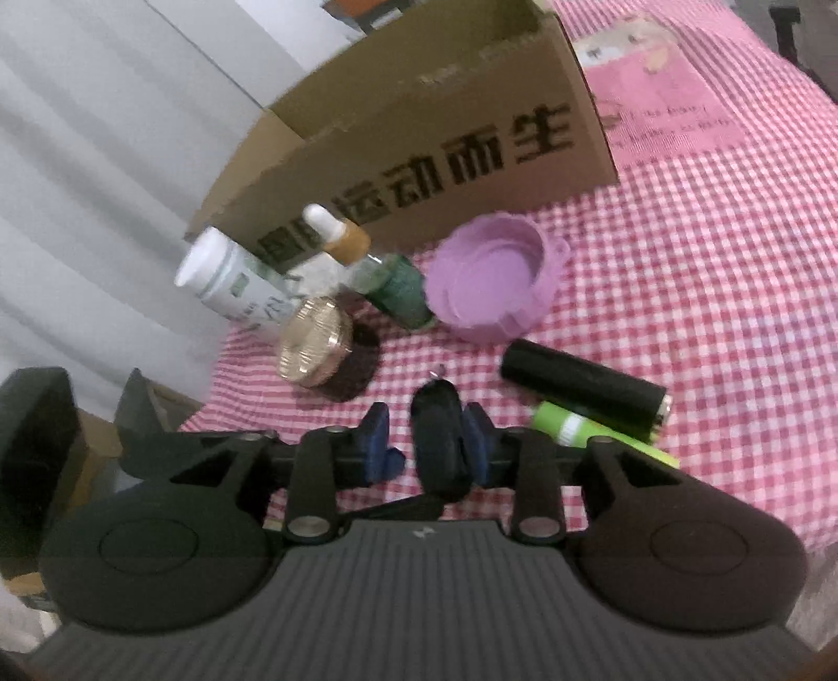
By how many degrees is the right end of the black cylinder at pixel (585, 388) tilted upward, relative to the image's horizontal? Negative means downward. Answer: -23
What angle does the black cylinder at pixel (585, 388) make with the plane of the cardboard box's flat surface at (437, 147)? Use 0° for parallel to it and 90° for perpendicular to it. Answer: 32 degrees.
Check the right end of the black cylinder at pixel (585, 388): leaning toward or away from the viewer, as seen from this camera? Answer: Toward.
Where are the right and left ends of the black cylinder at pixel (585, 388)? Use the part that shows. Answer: (665, 422) and (504, 354)
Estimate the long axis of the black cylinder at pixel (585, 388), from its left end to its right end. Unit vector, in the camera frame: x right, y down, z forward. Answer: (0.66, 0.32, -0.68)
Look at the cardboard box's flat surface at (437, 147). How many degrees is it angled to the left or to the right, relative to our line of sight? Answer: Left by 3 degrees.
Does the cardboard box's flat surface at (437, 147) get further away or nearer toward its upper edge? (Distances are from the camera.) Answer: Nearer.
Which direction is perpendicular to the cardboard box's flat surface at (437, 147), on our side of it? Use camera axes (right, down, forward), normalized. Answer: (-0.07, 0.90, -0.42)
